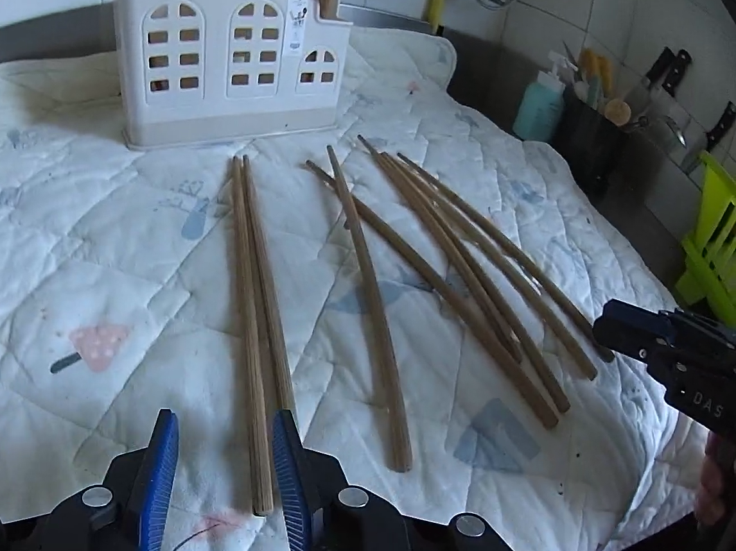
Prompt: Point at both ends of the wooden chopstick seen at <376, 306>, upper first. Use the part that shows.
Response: <328, 145> and <405, 471>

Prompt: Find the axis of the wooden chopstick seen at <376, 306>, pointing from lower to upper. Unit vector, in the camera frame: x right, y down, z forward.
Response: (-0.18, -0.73, 0.66)

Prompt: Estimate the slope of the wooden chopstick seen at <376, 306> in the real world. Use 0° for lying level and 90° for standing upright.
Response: 2°

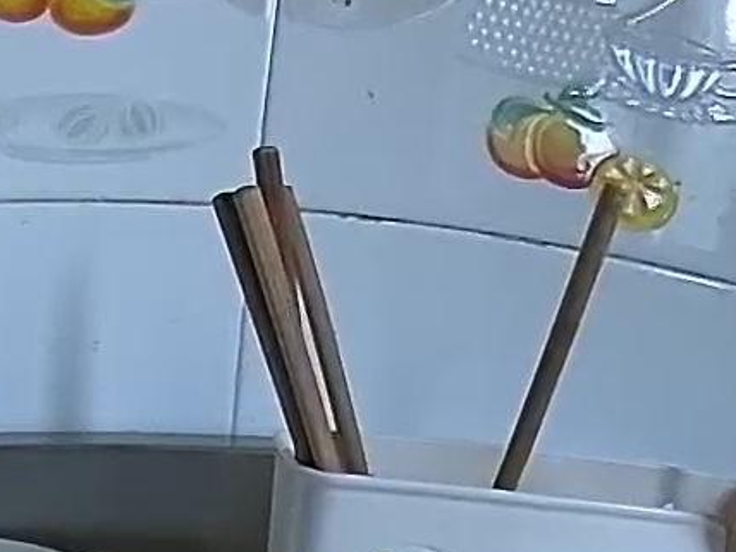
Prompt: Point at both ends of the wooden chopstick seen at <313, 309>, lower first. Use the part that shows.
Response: <361, 474> and <264, 145>

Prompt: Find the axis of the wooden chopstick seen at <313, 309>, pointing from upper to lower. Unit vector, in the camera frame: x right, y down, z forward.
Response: (0.22, 0.91, 0.34)

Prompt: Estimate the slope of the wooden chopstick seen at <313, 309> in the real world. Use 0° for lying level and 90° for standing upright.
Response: 64°

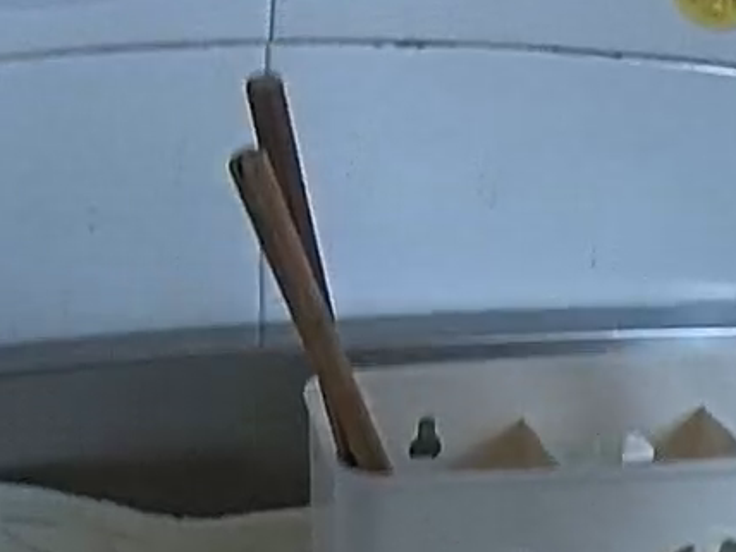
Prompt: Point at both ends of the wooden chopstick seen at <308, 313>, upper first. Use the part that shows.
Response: <244, 147> and <376, 478>

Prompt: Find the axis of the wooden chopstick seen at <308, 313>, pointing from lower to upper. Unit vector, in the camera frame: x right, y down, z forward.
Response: (-0.24, -0.73, -0.64)

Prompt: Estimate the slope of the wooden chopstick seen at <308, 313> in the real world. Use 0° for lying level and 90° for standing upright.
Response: 63°

